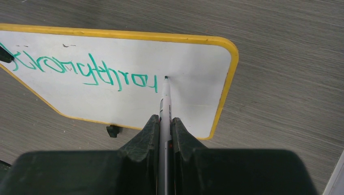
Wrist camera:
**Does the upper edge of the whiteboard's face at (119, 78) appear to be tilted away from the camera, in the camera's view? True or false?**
False.

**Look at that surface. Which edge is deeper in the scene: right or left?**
The left edge.

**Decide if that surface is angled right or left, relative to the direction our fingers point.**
Left.

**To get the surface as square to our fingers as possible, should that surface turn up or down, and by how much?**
Turn it up by 8 degrees.

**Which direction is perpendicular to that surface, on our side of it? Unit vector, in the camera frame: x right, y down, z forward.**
[-0.18, 0.82, -0.53]

